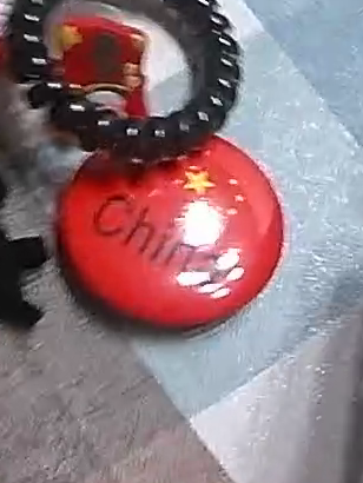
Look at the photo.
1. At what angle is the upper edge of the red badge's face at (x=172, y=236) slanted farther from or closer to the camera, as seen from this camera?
21 deg farther
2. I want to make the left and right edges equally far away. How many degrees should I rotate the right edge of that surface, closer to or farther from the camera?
turn it 7 deg closer to the camera
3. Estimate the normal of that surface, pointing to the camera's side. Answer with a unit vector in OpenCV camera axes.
[0.12, -0.34, -0.93]
